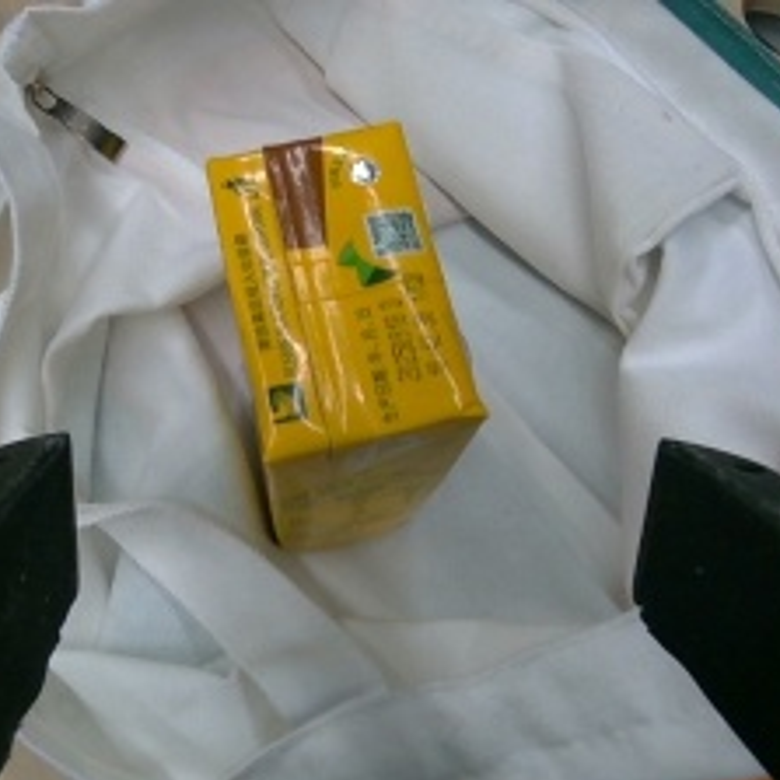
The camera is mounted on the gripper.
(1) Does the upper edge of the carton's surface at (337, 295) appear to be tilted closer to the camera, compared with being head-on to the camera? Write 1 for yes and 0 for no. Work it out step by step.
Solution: Normal (right, down, forward): x=0.11, y=-0.33, z=-0.94
Result: 0
